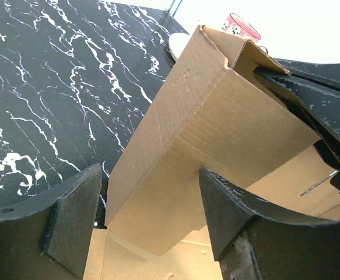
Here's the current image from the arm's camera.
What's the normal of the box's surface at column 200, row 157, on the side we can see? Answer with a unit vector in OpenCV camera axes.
x=-0.05, y=0.59, z=-0.81
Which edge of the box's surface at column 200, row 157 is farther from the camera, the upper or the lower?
The lower edge.
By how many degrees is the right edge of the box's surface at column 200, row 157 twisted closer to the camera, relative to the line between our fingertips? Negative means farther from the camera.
6
